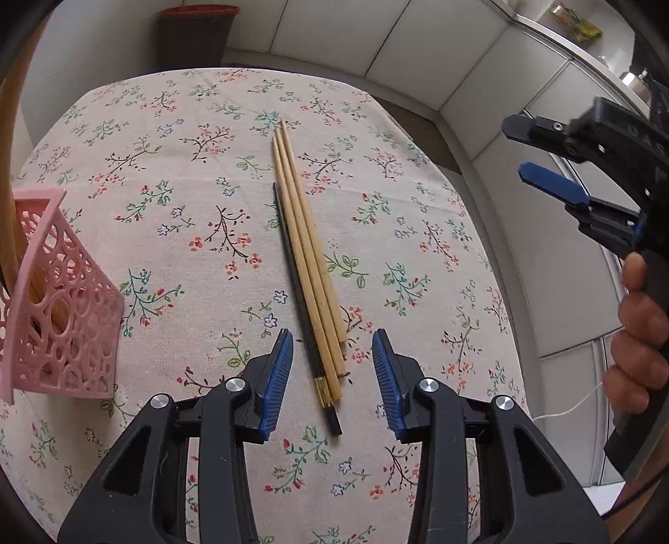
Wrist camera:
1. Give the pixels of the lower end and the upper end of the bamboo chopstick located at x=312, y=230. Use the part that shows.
x=344, y=342 and x=281, y=119
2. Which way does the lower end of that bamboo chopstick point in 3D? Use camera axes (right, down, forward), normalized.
[0.28, 0.90, -0.33]
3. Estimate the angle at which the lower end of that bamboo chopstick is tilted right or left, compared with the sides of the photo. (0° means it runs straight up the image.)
right by 16 deg
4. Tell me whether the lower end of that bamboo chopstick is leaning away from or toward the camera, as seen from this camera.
toward the camera
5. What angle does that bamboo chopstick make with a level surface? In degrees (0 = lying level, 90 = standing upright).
0 deg
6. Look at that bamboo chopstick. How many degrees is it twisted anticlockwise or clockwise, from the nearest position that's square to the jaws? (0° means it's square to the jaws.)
anticlockwise by 19 deg
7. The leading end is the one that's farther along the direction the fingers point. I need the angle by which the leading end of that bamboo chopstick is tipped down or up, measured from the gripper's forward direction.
up by 55 deg
